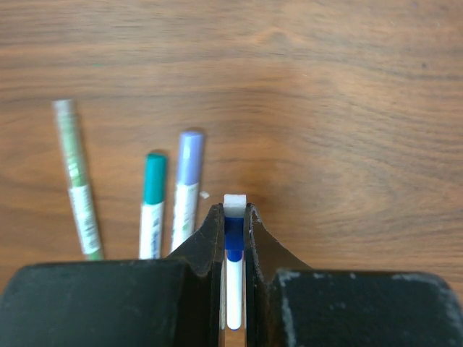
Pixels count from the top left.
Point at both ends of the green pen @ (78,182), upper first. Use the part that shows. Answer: (62,99) and (94,261)
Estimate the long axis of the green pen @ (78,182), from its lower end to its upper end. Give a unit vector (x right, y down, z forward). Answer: x=-0.05, y=-0.97, z=-0.25
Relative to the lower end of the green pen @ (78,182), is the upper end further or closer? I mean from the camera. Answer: Closer
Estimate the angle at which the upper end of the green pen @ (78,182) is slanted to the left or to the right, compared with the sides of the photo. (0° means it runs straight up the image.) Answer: 11 degrees left
